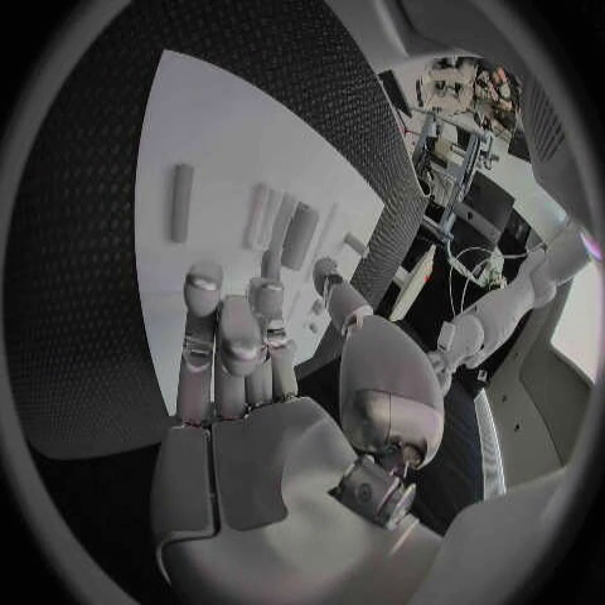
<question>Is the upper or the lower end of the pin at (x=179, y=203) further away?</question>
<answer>lower</answer>
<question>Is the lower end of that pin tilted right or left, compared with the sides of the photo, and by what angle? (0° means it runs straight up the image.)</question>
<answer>left by 6 degrees</answer>
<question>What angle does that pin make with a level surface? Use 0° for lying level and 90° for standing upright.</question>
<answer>3 degrees</answer>
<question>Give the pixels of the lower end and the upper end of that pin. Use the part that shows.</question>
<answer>(x=177, y=242) and (x=184, y=164)</answer>
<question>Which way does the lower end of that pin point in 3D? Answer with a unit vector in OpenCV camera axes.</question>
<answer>x=-0.40, y=0.75, z=0.53</answer>
